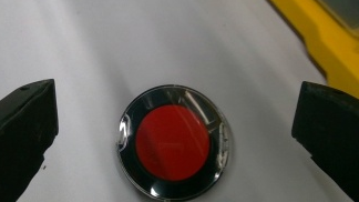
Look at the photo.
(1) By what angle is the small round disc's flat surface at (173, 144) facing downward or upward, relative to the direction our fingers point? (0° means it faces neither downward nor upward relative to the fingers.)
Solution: 39 deg upward
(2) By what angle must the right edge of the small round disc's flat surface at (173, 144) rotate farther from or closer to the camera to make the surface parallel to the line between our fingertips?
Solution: Turn it 3 deg farther from the camera
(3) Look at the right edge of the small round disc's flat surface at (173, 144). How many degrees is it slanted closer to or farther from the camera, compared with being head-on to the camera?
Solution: 3 deg farther from the camera
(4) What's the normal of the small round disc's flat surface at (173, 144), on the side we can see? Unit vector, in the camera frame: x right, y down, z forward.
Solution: [0.07, -0.23, -0.97]
